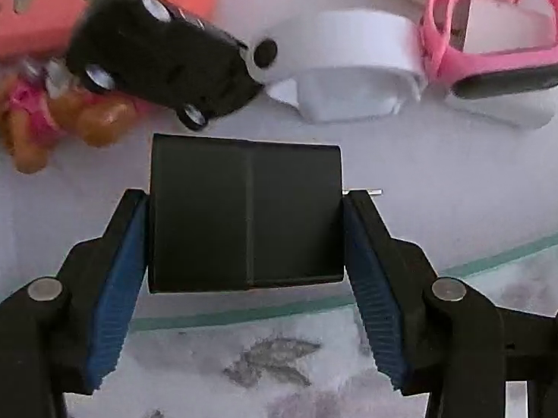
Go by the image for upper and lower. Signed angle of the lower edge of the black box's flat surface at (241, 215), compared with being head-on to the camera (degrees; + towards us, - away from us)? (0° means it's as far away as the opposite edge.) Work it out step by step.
Normal (right, down, forward): [0.17, -0.07, -0.98]
Result: 3

